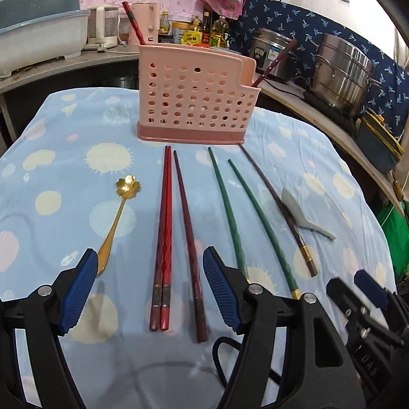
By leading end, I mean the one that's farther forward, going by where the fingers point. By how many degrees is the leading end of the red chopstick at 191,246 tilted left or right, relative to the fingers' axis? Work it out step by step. Ends: upper 174,150; lower 202,342
Axis, lower to upper (right, down, forward): x=-0.20, y=-0.78, z=0.60
Fingers: x=-0.27, y=-0.30, z=0.92
Result: 1 degree left
